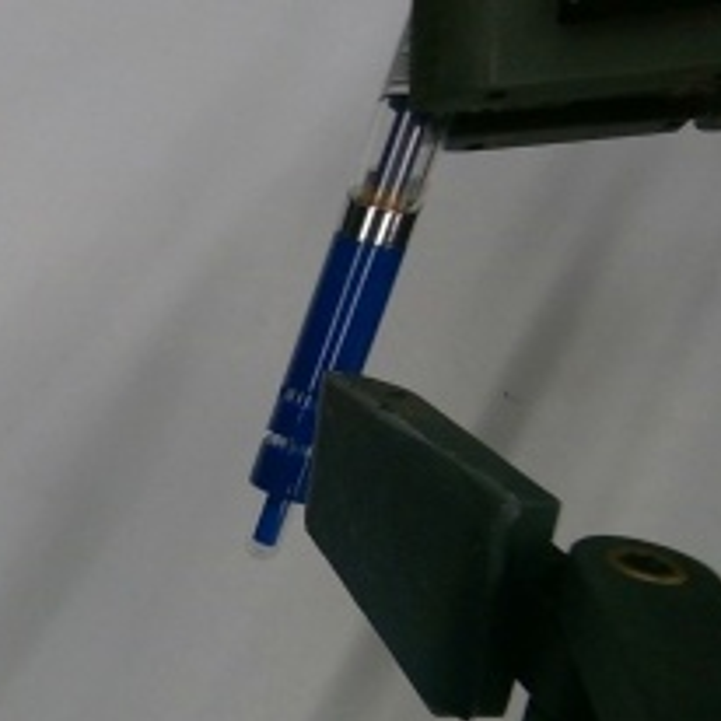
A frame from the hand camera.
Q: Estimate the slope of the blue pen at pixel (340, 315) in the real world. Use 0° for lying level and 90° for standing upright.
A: 36°
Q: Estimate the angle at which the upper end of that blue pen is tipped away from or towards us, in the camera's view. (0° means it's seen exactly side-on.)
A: 1° towards us
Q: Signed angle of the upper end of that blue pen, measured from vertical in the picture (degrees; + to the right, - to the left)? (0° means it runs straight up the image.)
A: 21
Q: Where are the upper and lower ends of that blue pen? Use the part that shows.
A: (442, 48) and (250, 546)
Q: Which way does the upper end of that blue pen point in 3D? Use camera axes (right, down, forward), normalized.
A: x=0.34, y=-0.94, z=-0.06
